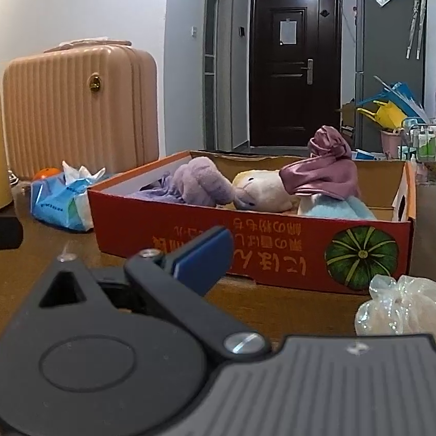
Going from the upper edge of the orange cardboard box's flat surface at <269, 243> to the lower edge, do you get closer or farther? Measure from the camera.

Farther.

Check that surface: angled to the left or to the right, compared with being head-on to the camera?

Left.

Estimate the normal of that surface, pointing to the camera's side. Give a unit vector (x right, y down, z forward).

[-0.44, 0.38, -0.81]

